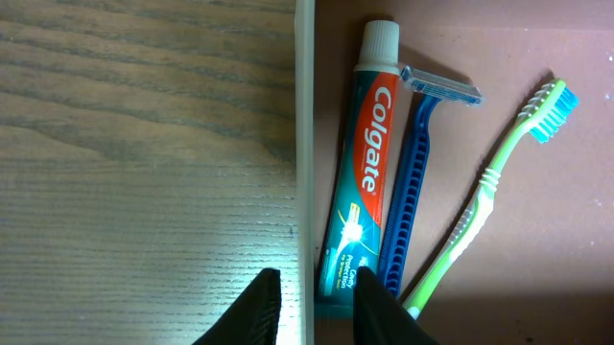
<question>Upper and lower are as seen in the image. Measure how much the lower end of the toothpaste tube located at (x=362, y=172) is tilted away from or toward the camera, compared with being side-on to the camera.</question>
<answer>away from the camera by 4 degrees</answer>
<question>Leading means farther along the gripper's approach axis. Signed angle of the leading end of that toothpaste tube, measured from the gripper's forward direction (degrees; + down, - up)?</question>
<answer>-69</answer>
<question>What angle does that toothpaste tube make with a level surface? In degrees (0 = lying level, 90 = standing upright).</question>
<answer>2 degrees</answer>
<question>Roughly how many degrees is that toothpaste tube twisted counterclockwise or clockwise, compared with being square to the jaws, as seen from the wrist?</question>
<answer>clockwise by 9 degrees</answer>
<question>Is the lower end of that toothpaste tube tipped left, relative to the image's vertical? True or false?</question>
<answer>true</answer>
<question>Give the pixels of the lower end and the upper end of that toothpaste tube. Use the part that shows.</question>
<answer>(x=337, y=320) and (x=387, y=21)</answer>
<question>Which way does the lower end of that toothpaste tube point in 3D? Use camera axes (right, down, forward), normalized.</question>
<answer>[-0.15, 0.99, 0.08]</answer>
